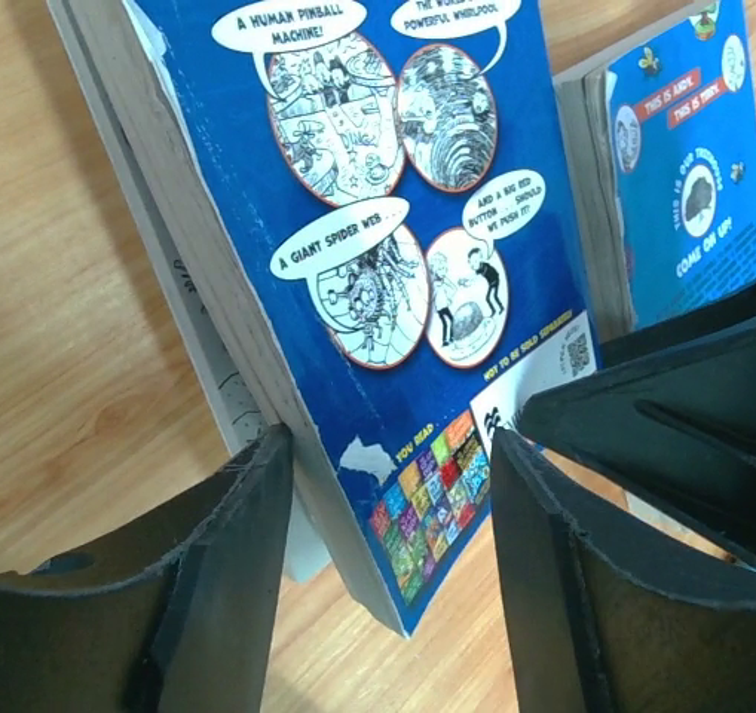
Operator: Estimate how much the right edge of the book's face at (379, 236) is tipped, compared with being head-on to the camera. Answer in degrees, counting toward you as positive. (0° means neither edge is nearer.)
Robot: -44
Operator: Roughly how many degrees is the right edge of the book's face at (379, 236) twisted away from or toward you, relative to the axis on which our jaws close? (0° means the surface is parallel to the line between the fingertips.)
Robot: Away by 45 deg.
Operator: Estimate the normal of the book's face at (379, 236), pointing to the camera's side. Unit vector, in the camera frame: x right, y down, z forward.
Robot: x=0.69, y=-0.01, z=-0.72
